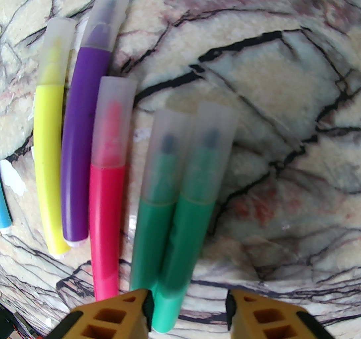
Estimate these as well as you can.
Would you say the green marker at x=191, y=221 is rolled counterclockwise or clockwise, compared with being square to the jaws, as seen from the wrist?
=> CW
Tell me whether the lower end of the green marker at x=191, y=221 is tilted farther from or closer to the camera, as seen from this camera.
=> farther
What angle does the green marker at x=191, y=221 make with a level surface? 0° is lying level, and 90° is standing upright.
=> 3°
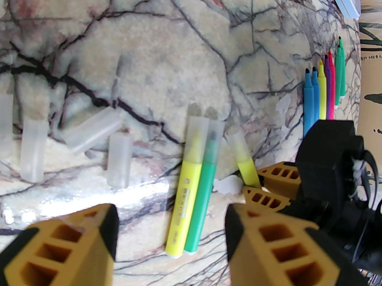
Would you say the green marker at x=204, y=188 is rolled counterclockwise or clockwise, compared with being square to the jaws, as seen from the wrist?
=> CW
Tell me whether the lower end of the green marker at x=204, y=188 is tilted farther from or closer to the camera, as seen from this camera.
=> farther
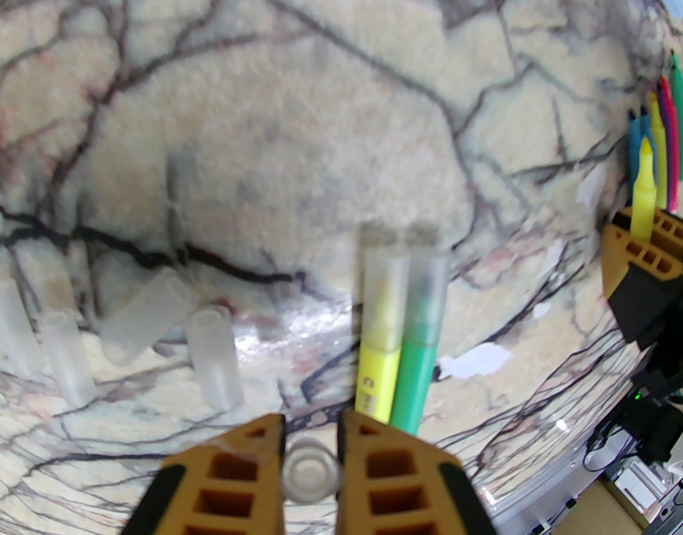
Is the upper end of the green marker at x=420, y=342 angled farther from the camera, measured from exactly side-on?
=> nope
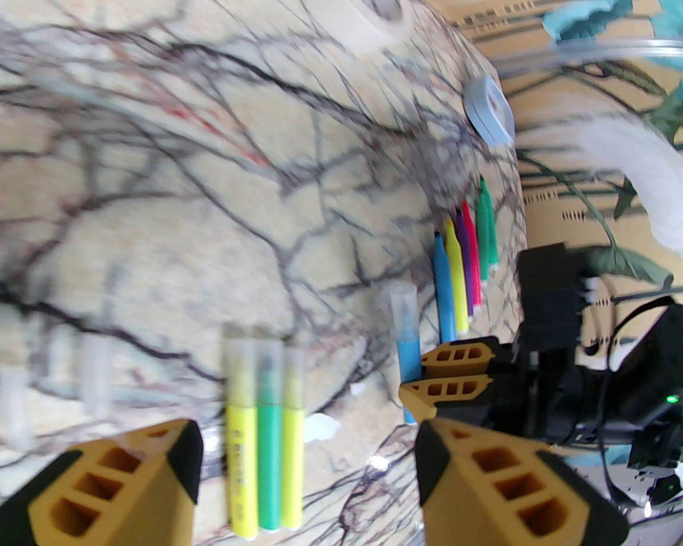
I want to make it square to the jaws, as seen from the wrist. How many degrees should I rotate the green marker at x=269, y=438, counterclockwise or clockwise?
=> turn it CCW by 2°
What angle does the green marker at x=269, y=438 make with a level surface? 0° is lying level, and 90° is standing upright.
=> 2°
